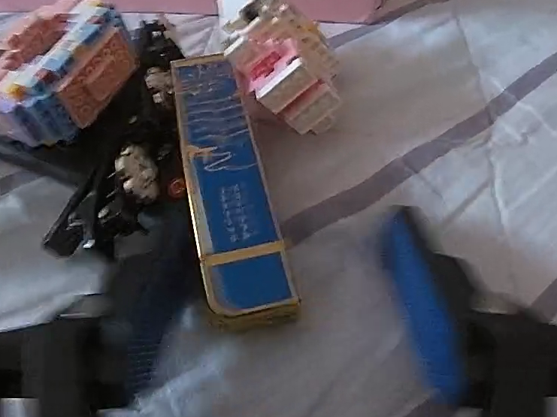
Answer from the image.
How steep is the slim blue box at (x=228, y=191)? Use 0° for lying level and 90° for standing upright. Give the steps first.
Ends: lower (x=262, y=324); upper (x=199, y=56)
Axis, upper to lower (right, down, forward): (0.26, 0.86, -0.44)
Up: (-0.04, -0.58, -0.82)
Result: 8 degrees.
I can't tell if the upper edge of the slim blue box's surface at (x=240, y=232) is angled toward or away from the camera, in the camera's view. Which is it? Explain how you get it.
Normal (right, down, forward): (0.00, -0.43, -0.90)
Result: Away.
